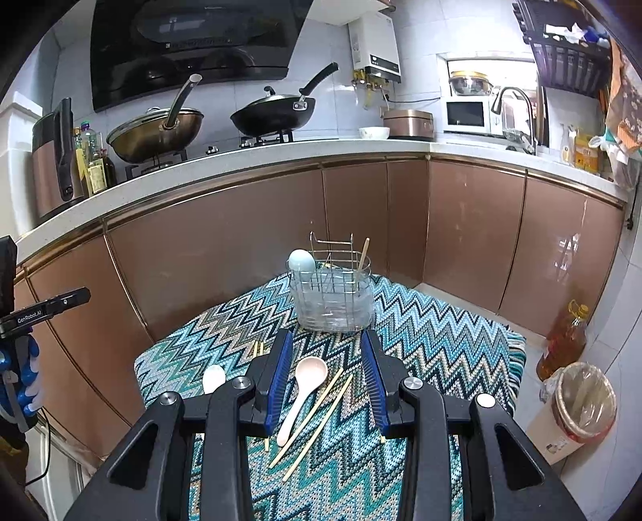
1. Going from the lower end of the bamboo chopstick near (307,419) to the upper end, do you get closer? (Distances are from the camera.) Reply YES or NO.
NO
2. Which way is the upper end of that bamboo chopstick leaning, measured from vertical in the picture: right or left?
Right
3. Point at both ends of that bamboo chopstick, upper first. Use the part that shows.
(342,367) and (269,468)
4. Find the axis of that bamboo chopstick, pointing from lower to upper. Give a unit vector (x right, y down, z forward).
[0.50, -0.41, 0.76]
